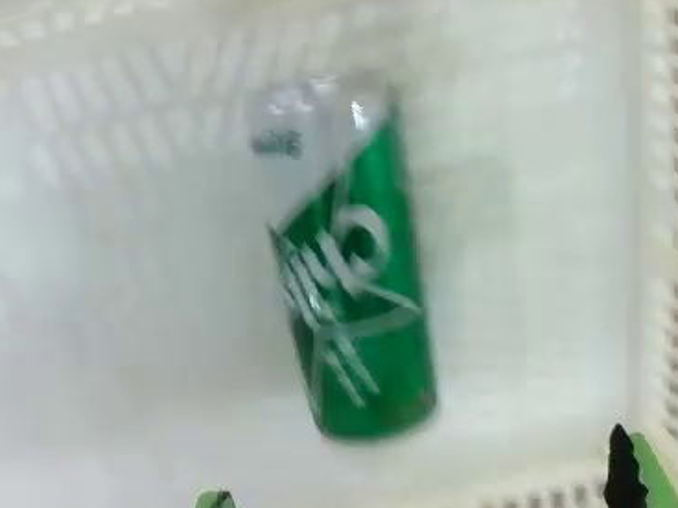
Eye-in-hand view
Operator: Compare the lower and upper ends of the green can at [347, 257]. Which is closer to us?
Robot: Upper
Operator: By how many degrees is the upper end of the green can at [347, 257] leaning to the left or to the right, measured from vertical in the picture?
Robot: 10 deg left
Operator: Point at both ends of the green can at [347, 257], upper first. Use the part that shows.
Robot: [314, 78] and [380, 436]
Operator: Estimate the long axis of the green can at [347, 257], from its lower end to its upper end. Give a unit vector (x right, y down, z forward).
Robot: (-0.18, -0.94, -0.30)
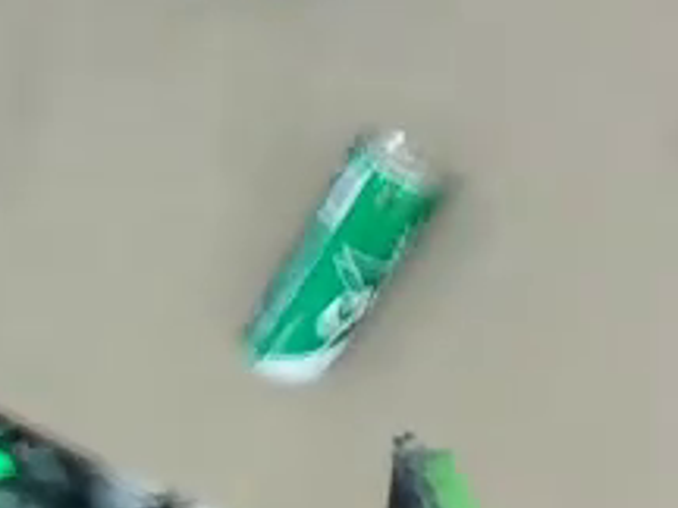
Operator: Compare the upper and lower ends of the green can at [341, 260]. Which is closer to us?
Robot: Upper
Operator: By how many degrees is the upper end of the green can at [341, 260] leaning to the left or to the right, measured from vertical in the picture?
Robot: 33 deg right
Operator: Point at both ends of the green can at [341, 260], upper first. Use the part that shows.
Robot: [416, 141] and [265, 378]
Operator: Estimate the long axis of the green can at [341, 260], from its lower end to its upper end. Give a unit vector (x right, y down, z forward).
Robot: (0.50, -0.79, -0.36)
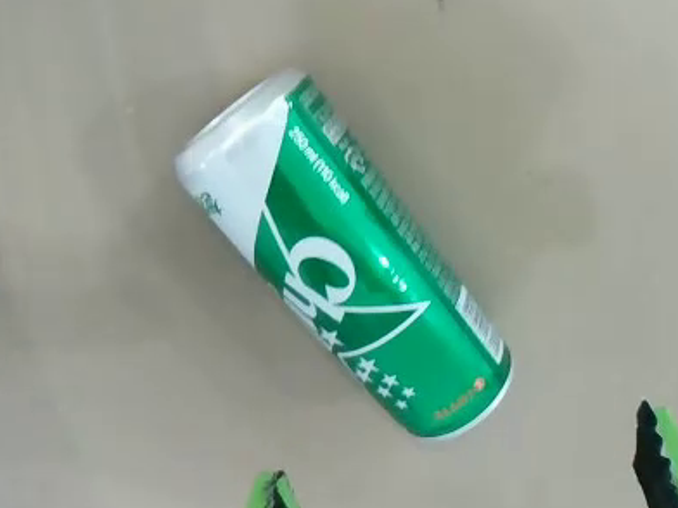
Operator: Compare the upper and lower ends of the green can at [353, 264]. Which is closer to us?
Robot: Upper
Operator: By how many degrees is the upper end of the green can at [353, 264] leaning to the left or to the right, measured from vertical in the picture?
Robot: 40 deg left
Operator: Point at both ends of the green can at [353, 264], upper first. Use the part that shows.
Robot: [225, 108] and [483, 419]
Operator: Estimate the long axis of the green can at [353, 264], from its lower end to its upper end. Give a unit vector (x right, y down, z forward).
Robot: (-0.61, -0.73, -0.29)
